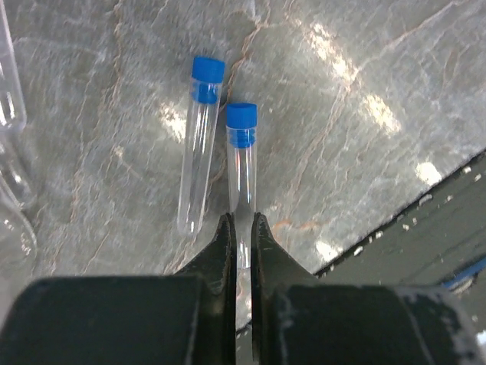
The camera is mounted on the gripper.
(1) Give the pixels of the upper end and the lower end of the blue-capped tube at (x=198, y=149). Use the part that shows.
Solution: (x=209, y=58) and (x=188, y=235)
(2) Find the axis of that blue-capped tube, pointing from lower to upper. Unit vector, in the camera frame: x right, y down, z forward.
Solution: x=0.18, y=-0.85, z=-0.49
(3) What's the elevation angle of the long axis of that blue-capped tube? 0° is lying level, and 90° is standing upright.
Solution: 5°
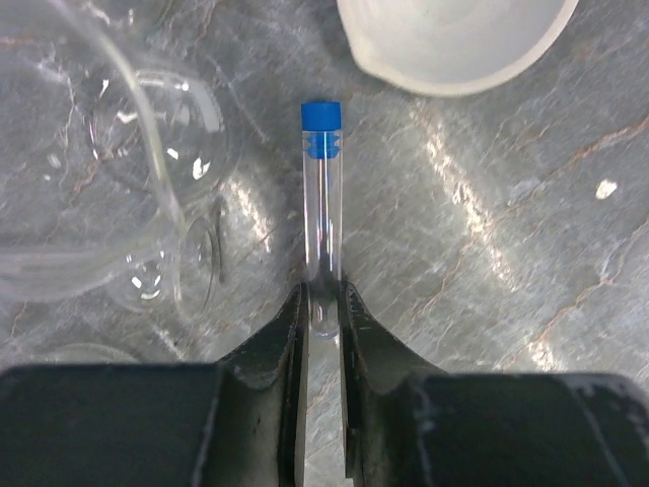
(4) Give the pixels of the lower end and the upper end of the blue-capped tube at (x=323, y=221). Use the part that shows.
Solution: (x=324, y=337) and (x=321, y=101)
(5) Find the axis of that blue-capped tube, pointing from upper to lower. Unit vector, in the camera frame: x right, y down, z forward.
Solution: x=0.01, y=0.94, z=0.35
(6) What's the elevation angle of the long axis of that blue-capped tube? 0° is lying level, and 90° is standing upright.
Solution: 3°
